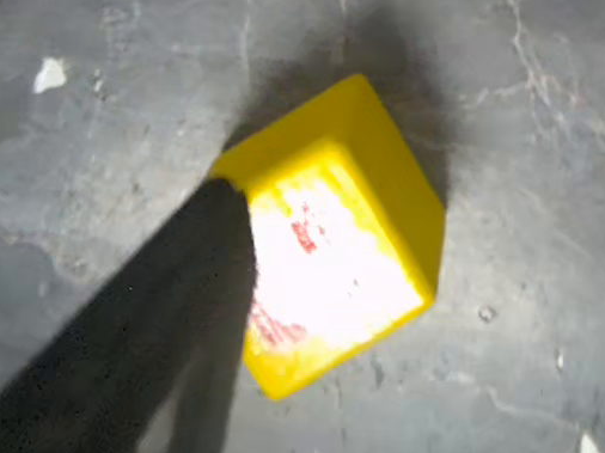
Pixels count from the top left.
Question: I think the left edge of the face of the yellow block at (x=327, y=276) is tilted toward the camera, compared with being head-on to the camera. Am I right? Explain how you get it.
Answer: Normal (right, down, forward): (-0.21, 0.53, -0.82)
Result: No.

